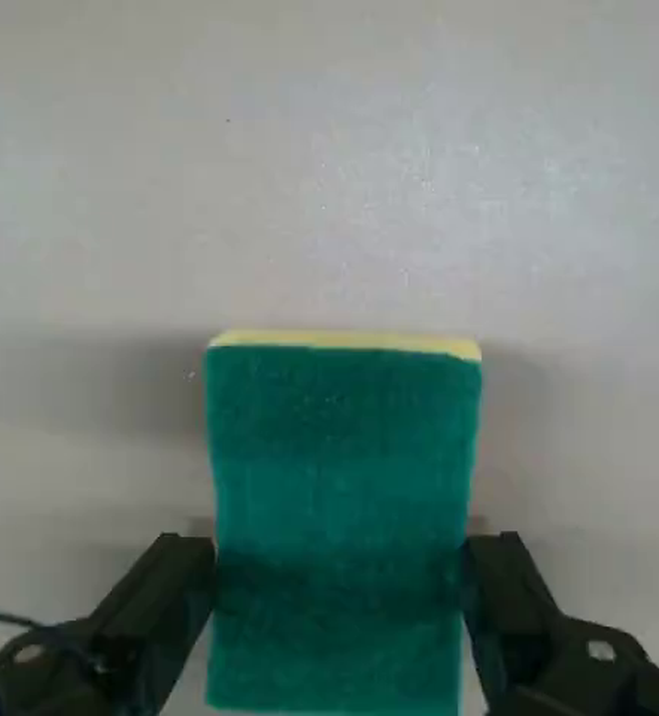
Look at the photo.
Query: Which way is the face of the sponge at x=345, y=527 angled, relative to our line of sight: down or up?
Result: down
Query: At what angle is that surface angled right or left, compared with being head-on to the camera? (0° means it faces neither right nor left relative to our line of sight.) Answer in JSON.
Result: {"direction": "left", "degrees": 4}
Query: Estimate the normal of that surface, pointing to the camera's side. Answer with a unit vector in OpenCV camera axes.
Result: x=-0.10, y=0.12, z=-0.99
